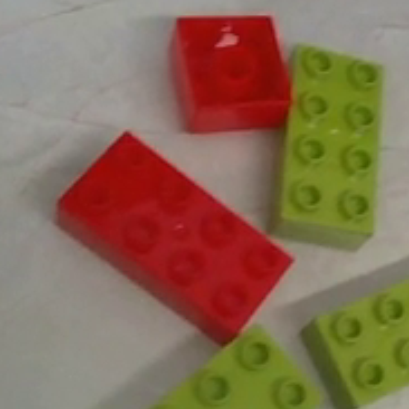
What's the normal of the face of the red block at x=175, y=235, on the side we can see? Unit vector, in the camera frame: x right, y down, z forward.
x=0.17, y=-0.33, z=-0.93
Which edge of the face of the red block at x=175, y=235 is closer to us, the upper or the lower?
the lower edge
